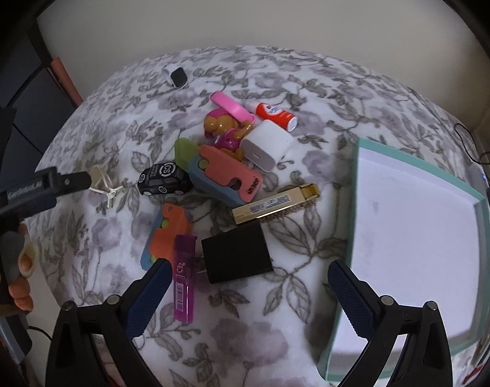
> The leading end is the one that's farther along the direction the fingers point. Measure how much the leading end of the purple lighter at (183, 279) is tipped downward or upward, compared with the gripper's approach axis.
upward by 65 degrees
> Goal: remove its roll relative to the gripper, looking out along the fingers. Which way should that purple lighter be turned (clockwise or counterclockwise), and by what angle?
turn it counterclockwise by 3 degrees
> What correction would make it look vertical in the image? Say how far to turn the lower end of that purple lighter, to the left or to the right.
turn it to the right by 1 degree
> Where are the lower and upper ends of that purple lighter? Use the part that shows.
(184, 324) and (185, 234)
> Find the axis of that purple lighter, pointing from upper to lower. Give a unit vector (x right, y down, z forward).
[-0.06, 0.97, -0.24]
